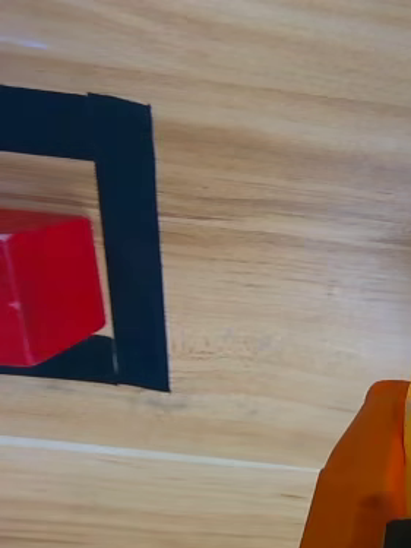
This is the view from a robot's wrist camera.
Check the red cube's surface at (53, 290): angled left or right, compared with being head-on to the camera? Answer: right
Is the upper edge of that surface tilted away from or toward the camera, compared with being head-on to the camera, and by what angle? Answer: toward the camera by 6°
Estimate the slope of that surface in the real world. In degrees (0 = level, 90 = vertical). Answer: 86°
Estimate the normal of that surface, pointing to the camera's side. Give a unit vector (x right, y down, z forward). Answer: x=0.89, y=0.07, z=-0.44
